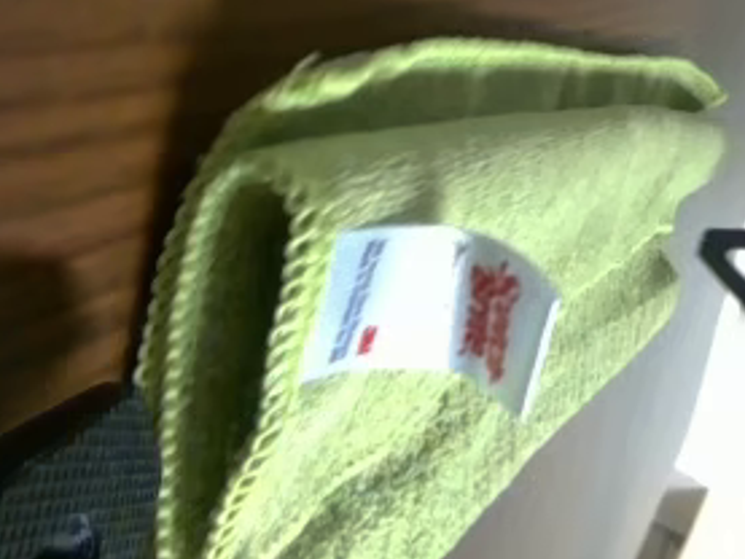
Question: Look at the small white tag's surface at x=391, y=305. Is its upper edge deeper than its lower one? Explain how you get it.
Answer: Normal (right, down, forward): [0.71, 0.32, -0.63]
Result: No

